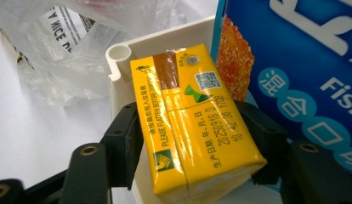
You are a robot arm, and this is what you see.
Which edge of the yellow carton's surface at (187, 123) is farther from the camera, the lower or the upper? the upper edge
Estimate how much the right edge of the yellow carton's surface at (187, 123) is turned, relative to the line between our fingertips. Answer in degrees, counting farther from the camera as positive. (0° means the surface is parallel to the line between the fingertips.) -4
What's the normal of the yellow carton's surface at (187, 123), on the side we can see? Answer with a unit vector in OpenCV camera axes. (-0.05, -0.49, -0.87)
